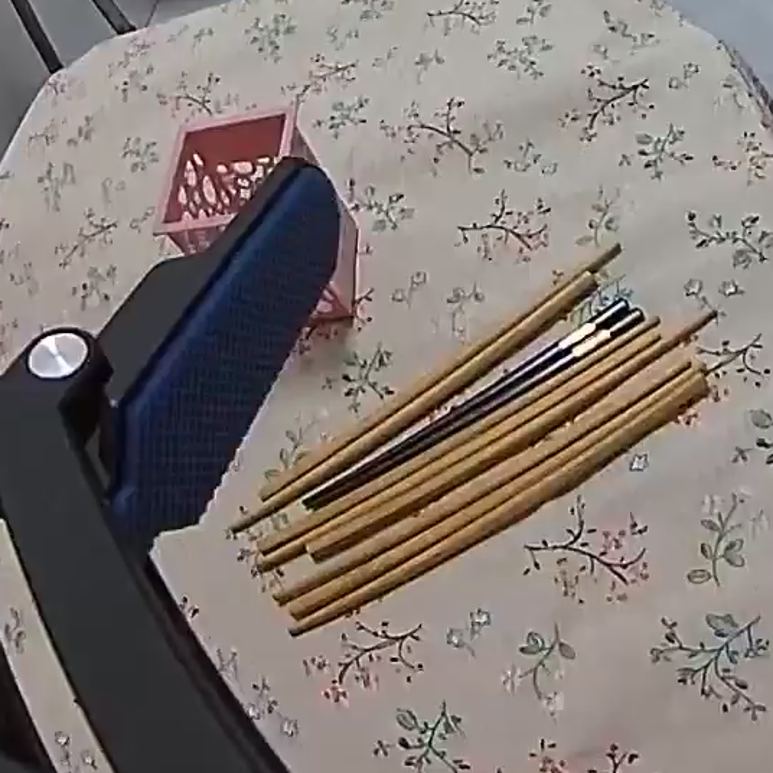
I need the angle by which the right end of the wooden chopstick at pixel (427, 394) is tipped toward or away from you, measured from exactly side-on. toward by 2 deg
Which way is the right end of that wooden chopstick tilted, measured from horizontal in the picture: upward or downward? up
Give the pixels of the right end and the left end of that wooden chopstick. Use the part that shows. (622, 251) and (228, 524)
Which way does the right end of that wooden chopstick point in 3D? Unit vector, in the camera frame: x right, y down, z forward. x=0.81, y=-0.58, z=-0.06
